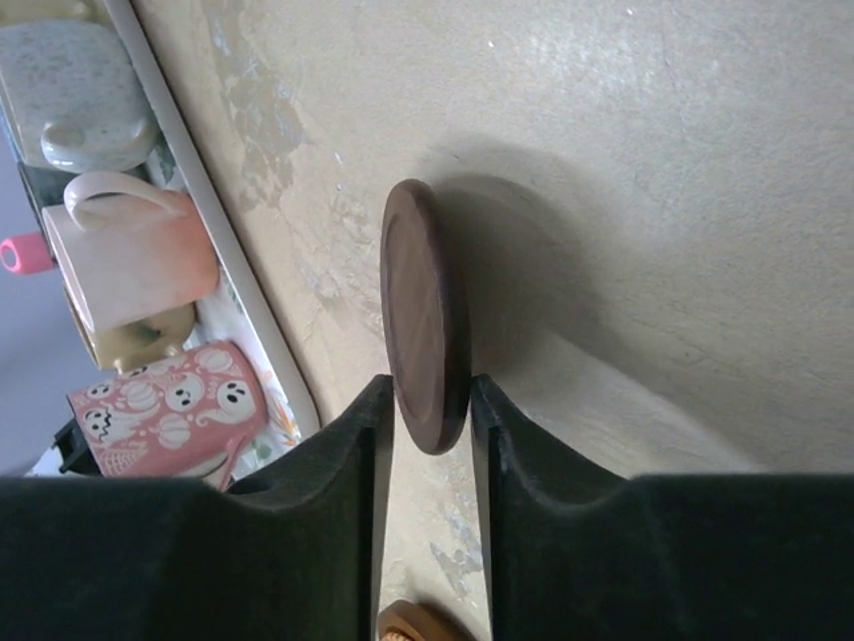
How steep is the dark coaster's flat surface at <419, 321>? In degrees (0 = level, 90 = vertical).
21 deg
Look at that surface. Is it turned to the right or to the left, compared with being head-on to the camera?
left
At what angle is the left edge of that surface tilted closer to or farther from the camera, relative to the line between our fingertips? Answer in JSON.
{"direction": "farther", "degrees": 69}
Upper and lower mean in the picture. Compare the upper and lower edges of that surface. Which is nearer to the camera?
upper
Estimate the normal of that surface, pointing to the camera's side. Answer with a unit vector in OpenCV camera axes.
x=-0.94, y=0.09, z=-0.33
